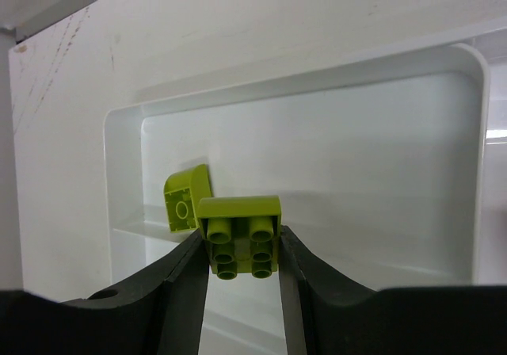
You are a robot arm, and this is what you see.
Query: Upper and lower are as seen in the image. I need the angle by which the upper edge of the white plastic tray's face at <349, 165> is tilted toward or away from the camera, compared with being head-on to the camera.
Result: 1° toward the camera
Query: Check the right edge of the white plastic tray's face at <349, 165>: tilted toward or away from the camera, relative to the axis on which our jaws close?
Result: toward the camera
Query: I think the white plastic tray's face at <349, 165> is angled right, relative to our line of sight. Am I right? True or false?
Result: false
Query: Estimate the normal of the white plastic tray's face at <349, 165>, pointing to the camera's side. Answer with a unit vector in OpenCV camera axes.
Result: (-0.60, 0.05, -0.80)
